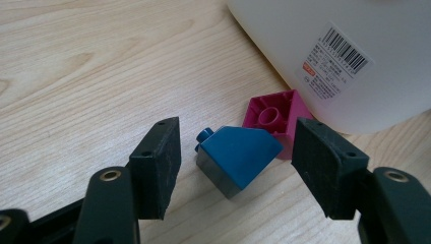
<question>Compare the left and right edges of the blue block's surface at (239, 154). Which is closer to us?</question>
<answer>left</answer>
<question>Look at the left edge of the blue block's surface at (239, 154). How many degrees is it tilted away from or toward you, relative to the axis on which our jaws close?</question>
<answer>8 degrees toward</answer>
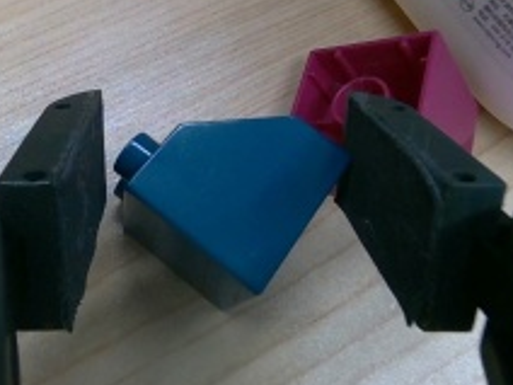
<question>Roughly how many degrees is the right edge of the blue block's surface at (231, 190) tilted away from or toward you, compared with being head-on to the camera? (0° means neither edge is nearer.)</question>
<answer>14 degrees away</answer>
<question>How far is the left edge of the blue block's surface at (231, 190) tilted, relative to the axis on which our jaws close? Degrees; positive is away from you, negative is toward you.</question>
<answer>-8</answer>
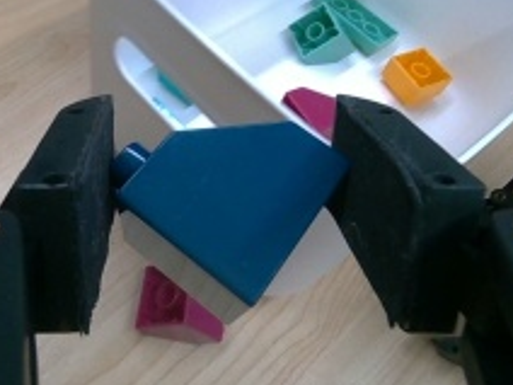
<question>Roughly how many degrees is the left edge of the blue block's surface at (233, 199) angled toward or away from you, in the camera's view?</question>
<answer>6 degrees toward</answer>
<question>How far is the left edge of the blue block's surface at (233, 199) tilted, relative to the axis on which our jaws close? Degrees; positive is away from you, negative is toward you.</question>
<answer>0</answer>
